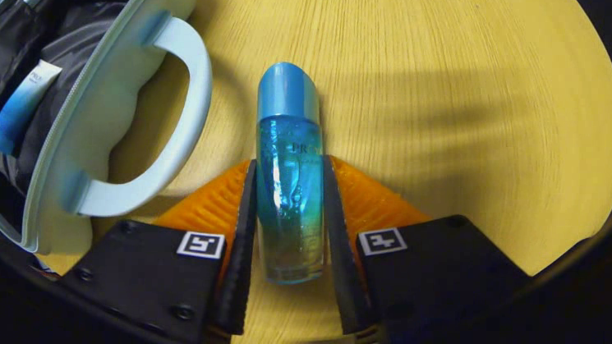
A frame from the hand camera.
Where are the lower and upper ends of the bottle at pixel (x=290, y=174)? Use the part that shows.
(x=295, y=283) and (x=285, y=62)

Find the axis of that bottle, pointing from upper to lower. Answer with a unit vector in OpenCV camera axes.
(0.06, 0.99, -0.09)

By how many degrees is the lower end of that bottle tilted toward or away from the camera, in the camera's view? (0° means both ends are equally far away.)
toward the camera by 6 deg

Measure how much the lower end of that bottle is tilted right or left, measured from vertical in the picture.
right by 3 deg

